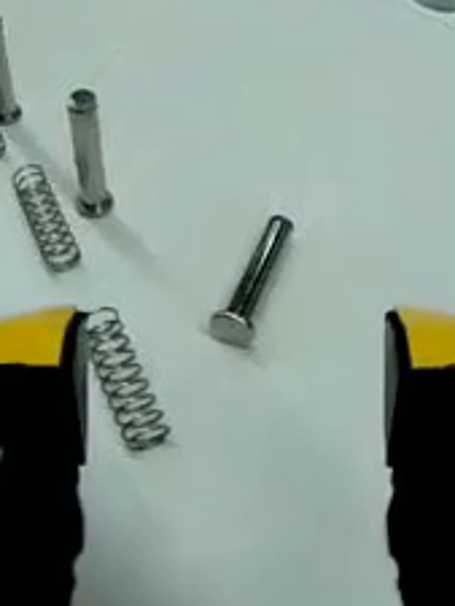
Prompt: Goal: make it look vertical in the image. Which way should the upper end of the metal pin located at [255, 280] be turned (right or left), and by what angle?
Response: Turn it left by 25 degrees

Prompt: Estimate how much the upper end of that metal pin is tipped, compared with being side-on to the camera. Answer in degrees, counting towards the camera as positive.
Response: -39

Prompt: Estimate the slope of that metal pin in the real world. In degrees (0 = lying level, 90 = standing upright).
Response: 4 degrees

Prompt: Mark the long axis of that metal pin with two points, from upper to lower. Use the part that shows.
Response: [284, 217] and [224, 342]

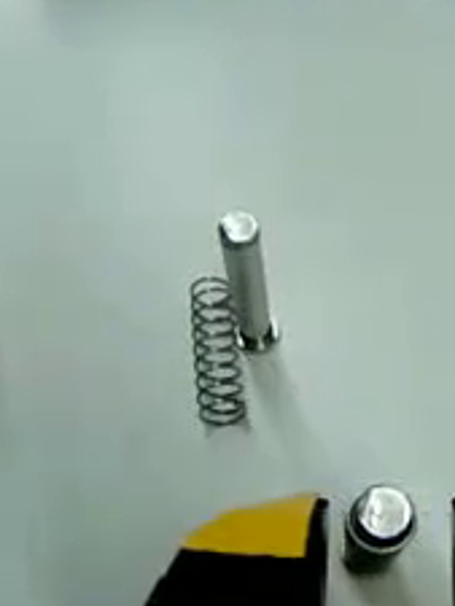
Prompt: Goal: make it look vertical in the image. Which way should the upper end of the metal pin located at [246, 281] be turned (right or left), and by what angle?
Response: Turn it right by 11 degrees

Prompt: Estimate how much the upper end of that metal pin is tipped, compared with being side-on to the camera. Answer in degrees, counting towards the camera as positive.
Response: 53

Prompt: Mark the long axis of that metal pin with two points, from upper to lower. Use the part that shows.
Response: [234, 211] and [261, 350]

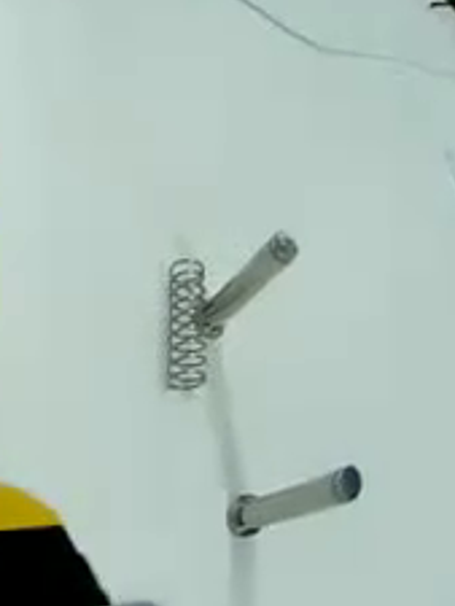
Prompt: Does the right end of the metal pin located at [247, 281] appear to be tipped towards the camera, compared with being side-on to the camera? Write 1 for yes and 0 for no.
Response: 1

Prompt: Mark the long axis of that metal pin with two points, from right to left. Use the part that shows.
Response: [291, 237] and [202, 323]

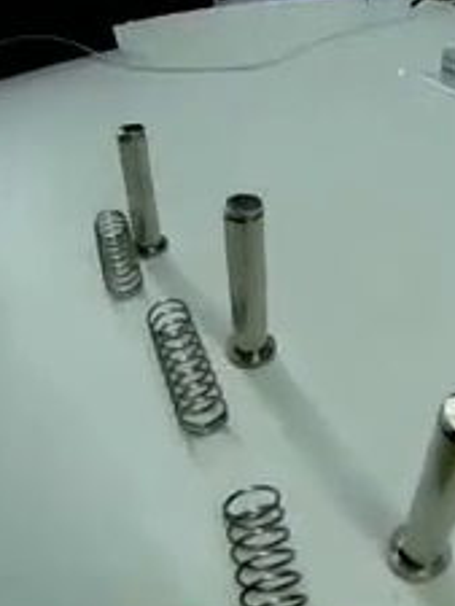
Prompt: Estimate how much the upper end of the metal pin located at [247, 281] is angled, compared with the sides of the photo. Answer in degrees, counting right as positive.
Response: -4

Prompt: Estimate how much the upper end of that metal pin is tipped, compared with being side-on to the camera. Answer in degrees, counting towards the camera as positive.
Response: 38

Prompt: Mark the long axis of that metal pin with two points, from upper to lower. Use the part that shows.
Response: [241, 194] and [253, 367]

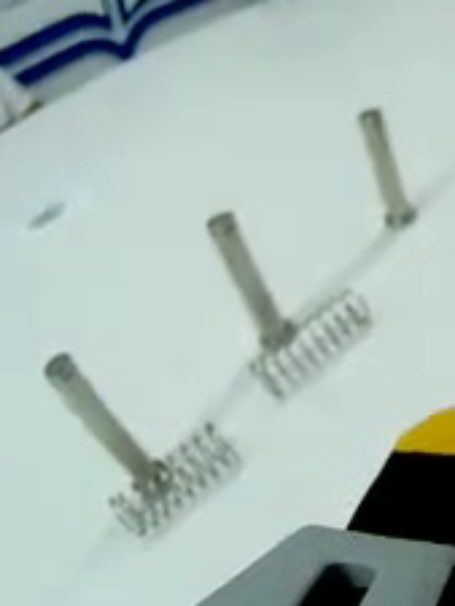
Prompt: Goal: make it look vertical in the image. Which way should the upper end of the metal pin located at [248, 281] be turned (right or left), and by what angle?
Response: Turn it right by 27 degrees

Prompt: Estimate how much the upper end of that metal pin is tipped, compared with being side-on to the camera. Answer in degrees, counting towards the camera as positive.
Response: 31

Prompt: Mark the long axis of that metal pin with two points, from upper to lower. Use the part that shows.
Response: [216, 215] and [282, 345]

